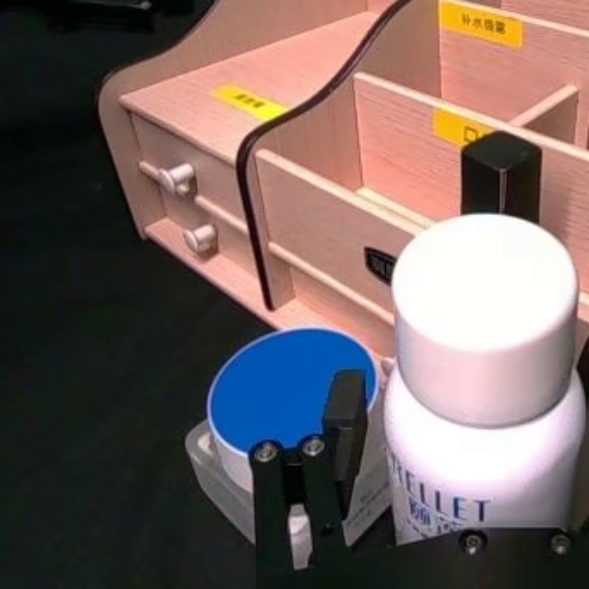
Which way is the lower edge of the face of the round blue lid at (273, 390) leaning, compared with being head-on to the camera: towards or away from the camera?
towards the camera
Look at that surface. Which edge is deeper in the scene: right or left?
the left edge
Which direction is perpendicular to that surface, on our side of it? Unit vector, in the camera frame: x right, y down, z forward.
(-0.14, -0.75, -0.65)
